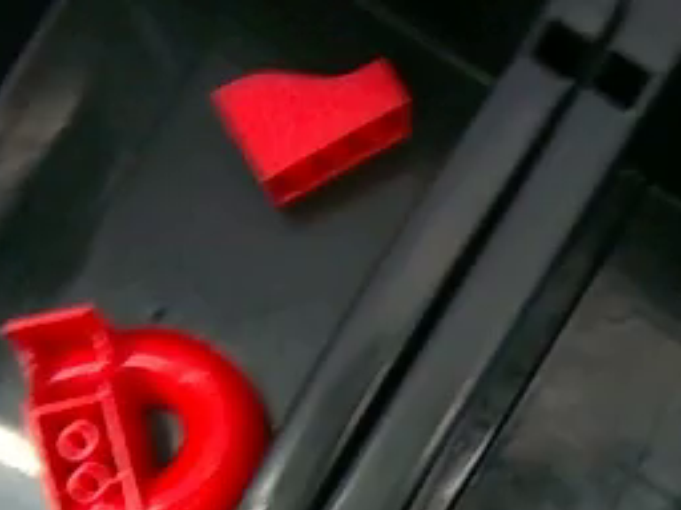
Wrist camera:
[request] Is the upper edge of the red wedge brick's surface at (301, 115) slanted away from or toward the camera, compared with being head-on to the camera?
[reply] away
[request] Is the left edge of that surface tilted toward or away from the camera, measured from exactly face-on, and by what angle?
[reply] away by 7 deg
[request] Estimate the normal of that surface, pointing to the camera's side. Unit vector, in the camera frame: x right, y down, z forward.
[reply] x=-0.09, y=-0.37, z=-0.92
